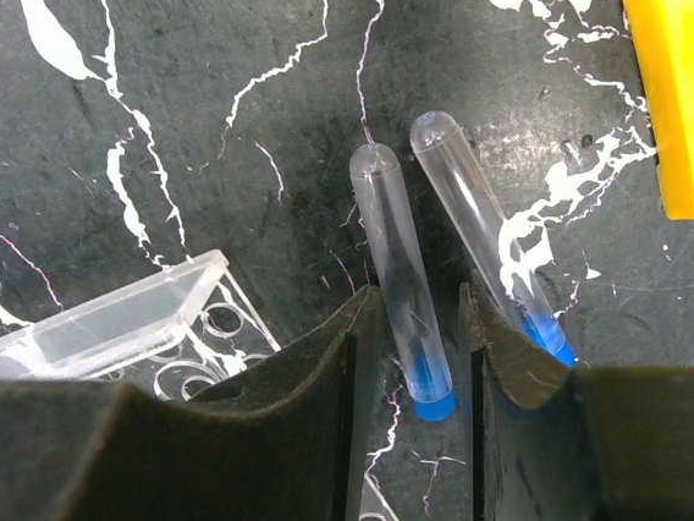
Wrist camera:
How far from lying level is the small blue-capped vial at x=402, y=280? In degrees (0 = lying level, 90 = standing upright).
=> 2°.
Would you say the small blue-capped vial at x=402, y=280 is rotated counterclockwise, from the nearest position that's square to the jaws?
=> Yes.
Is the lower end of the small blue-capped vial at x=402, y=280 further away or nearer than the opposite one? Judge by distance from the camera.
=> Further away.
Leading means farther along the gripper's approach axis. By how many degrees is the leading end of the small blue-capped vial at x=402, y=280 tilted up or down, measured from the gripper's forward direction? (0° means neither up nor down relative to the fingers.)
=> Up by 64°.
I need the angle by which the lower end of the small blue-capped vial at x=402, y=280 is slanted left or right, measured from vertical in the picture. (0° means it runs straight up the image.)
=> Right by 15°.
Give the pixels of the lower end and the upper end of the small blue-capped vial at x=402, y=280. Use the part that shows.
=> x=439, y=420 and x=366, y=144
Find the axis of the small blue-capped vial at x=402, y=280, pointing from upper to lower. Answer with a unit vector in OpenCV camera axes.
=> x=0.27, y=0.87, z=0.40
